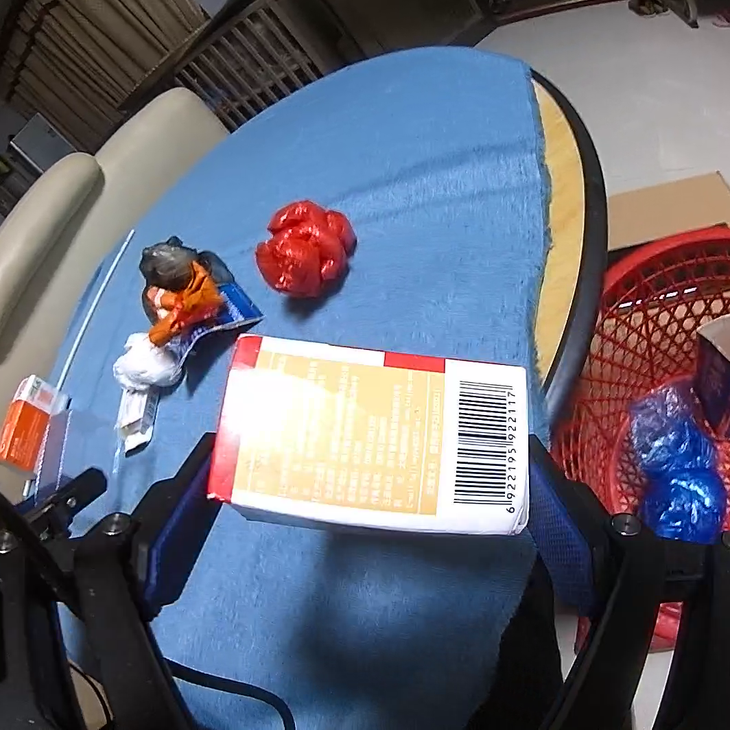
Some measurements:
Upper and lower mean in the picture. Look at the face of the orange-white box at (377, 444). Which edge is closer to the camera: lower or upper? lower
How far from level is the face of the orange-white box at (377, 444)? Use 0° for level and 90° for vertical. 34°
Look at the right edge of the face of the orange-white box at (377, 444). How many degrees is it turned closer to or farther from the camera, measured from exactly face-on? 3° farther
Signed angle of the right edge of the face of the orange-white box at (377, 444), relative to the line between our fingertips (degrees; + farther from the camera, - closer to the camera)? 1
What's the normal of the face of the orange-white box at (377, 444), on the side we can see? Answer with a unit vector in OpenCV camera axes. [0.02, -0.38, -0.92]
